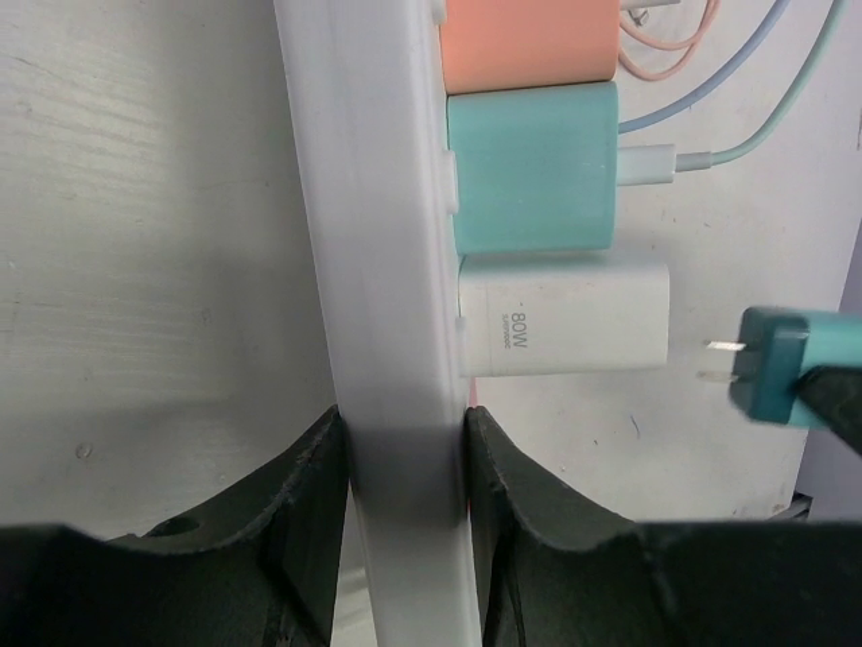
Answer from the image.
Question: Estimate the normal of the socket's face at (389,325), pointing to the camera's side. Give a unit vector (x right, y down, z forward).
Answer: (0.00, 0.27, -0.96)

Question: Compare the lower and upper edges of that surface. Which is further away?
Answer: lower

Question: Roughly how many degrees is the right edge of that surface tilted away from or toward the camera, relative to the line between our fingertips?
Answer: 0 degrees

